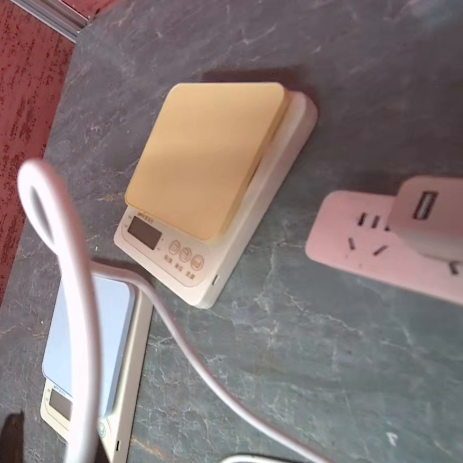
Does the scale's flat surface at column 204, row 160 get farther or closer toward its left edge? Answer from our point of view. Farther
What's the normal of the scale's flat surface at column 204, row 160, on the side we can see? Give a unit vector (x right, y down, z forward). x=-0.52, y=-0.25, z=-0.82
